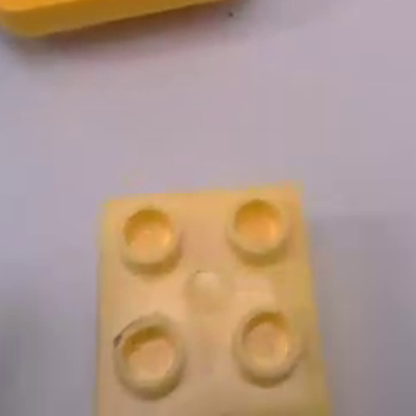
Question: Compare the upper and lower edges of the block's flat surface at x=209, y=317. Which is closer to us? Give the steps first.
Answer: Normal (right, down, forward): x=-0.01, y=-0.34, z=-0.94
Result: The lower edge.

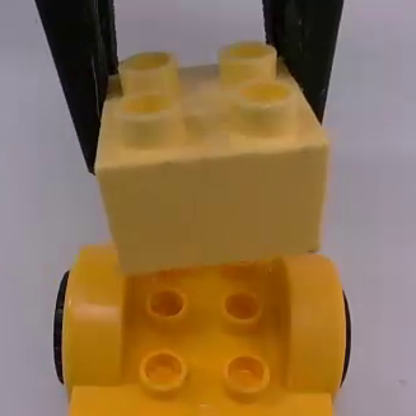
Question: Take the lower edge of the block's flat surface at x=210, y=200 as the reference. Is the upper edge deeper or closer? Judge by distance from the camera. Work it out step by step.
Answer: Normal (right, down, forward): x=0.08, y=0.52, z=-0.85
Result: Closer.

